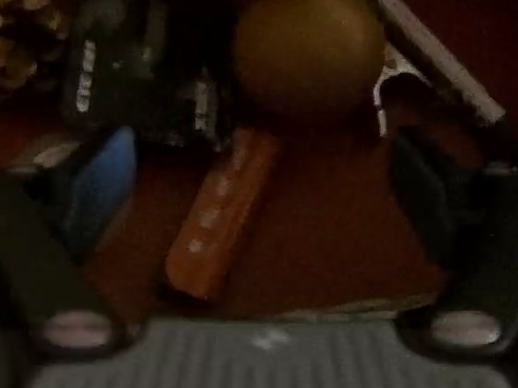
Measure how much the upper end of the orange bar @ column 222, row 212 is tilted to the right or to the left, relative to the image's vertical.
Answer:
right by 28 degrees
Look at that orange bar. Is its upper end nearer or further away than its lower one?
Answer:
further away
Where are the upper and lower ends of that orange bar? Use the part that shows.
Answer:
column 265, row 130 and column 179, row 294
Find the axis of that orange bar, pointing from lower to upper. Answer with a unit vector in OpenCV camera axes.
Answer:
x=0.41, y=-0.84, z=0.37
